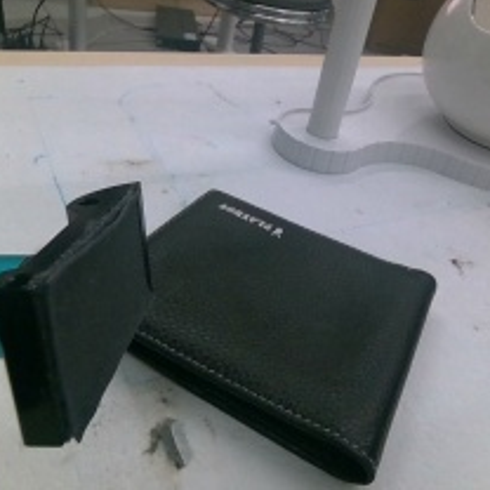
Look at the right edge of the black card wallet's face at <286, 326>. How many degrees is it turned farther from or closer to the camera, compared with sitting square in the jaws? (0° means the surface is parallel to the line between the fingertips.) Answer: 11° farther
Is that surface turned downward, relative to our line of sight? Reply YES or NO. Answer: NO
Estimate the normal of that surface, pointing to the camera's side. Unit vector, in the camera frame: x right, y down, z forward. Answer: x=0.13, y=-0.76, z=-0.63
